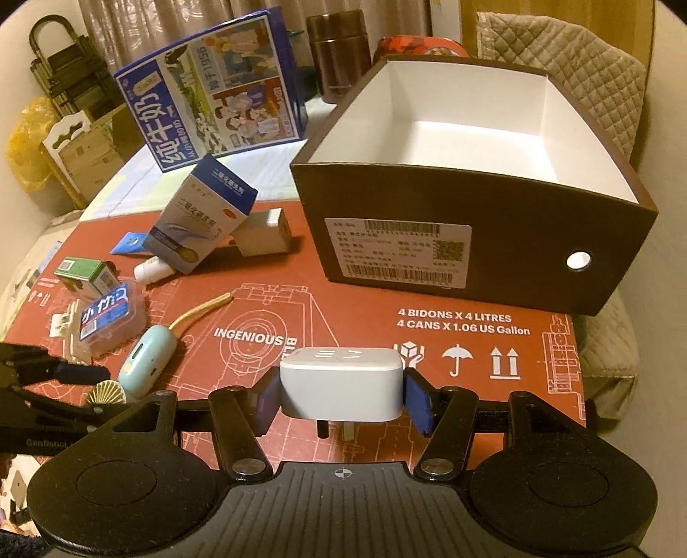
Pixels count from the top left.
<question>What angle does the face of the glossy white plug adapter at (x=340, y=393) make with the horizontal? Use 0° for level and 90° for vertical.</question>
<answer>43°</answer>
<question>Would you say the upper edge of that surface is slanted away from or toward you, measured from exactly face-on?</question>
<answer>Toward me</answer>
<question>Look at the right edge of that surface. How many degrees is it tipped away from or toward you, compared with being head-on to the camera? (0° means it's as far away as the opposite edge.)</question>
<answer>10° toward me</answer>
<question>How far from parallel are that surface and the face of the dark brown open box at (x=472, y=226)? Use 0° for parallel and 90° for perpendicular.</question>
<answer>47°</answer>
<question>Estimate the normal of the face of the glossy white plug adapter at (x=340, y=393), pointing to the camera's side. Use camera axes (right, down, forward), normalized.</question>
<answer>x=-0.14, y=0.08, z=-0.99</answer>
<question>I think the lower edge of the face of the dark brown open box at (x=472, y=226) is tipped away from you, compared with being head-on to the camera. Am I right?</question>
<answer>Yep</answer>
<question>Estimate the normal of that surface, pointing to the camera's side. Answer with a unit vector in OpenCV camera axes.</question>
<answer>x=-0.29, y=0.76, z=-0.59</answer>
